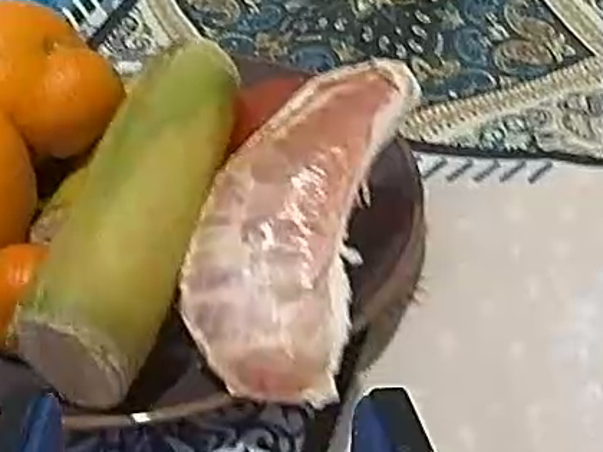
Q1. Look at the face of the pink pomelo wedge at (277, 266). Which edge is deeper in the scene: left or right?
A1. The left edge

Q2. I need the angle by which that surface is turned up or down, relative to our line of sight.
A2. 26° up

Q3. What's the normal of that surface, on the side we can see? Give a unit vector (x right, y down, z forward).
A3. x=-0.16, y=-0.47, z=-0.87

